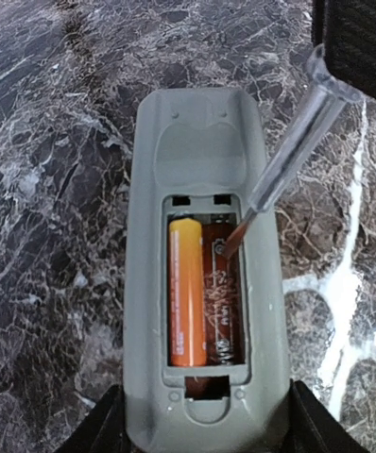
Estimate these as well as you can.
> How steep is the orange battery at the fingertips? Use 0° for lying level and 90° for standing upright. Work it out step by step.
Ends: upper (185,218); lower (188,366)
Axis, lower to upper (right, down, forward): x=-0.01, y=-0.95, z=0.32
Up: x=-0.04, y=-0.37, z=-0.93
Result: 4°
